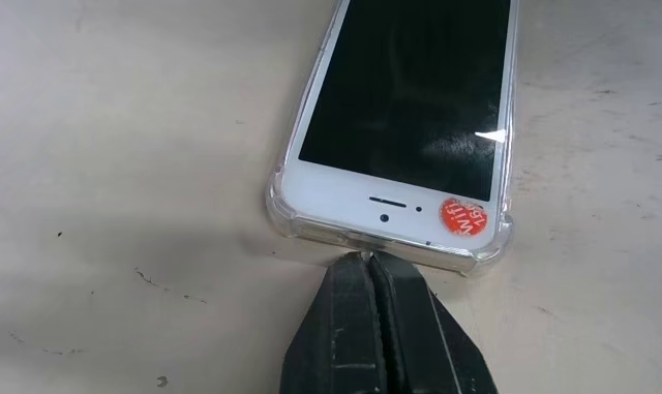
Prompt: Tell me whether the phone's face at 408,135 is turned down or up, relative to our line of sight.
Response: up

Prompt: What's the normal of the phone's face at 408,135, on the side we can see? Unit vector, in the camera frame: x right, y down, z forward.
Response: [0.04, -0.50, -0.86]

